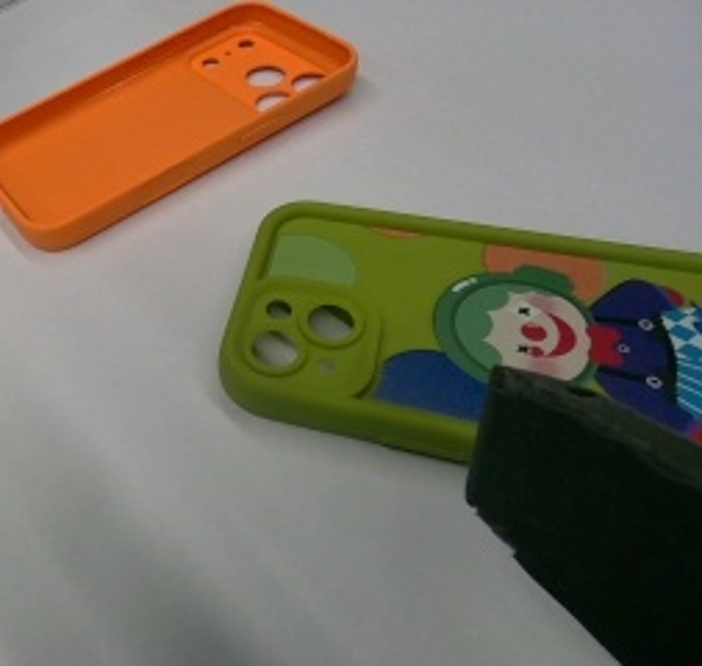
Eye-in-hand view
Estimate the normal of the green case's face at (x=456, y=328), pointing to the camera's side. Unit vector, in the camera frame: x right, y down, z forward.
(0.17, -0.60, -0.78)
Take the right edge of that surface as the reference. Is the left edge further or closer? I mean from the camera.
Closer
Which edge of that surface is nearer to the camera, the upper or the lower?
Lower
